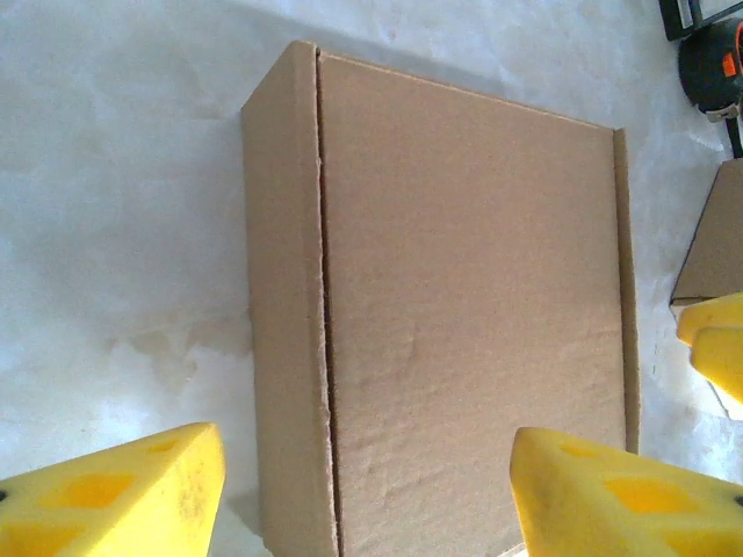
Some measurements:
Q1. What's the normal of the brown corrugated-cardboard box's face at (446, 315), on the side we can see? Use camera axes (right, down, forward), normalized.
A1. x=0.56, y=-0.03, z=-0.82

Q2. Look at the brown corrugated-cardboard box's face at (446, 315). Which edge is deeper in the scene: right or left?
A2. right

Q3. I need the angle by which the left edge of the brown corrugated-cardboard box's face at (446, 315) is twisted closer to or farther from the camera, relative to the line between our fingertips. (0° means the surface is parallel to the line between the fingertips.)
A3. closer by 34°

